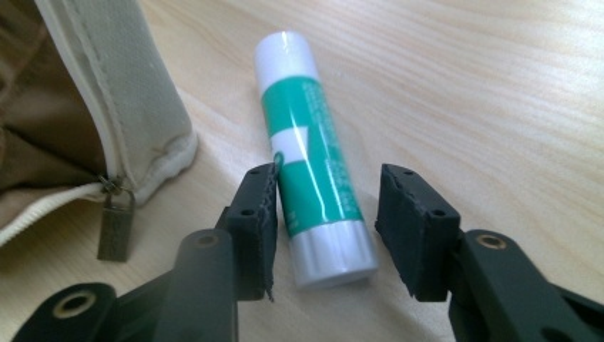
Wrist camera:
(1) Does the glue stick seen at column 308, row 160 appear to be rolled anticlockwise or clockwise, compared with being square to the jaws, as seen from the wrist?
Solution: Anticlockwise
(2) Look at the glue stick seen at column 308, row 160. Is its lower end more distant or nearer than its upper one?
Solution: Nearer
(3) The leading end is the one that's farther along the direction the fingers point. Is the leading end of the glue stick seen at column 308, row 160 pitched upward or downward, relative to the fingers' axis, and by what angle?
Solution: 45 degrees up
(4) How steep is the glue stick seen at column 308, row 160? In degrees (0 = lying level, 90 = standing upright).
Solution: 1 degree
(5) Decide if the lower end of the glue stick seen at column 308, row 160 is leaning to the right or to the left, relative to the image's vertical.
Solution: Right
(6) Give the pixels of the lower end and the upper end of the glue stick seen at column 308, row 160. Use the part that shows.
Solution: column 338, row 284 and column 278, row 32
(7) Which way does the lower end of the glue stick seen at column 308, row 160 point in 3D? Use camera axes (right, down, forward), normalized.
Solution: [0.19, 0.87, -0.45]
